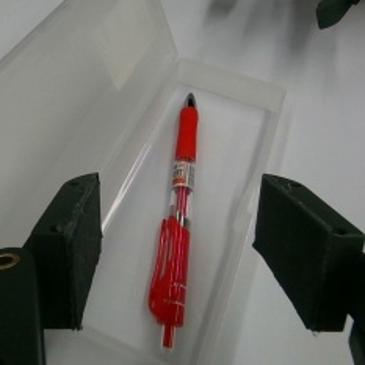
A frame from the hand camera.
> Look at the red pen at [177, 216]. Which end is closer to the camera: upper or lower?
lower
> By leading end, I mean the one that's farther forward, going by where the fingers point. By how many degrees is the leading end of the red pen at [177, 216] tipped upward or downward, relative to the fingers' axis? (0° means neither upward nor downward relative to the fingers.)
up by 41 degrees
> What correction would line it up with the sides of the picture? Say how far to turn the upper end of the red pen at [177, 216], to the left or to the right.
turn it left by 8 degrees
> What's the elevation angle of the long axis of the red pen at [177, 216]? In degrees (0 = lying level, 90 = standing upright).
2 degrees
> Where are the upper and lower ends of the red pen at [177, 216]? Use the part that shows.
[194, 93] and [160, 347]
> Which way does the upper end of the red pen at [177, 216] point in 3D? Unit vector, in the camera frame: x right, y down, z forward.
[0.11, -0.85, 0.52]
